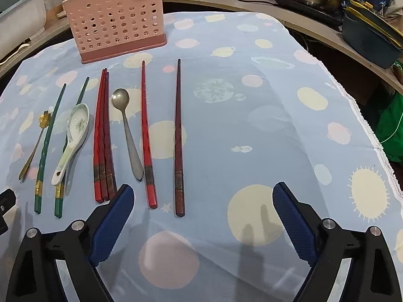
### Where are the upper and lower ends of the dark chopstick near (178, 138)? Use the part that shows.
(179, 59) and (180, 217)

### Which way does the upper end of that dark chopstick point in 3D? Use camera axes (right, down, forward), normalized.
(-0.08, -0.83, 0.55)

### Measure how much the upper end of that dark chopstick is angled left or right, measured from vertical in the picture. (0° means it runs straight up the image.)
0 degrees

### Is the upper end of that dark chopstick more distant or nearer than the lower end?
more distant

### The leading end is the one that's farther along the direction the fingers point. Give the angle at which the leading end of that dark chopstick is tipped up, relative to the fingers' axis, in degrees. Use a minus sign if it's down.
37

